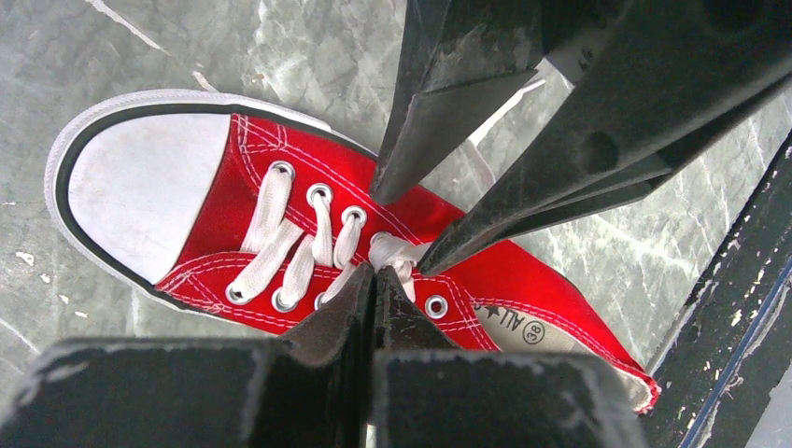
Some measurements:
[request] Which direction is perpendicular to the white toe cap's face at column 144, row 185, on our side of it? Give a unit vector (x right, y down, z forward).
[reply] [0.40, 0.06, -0.91]
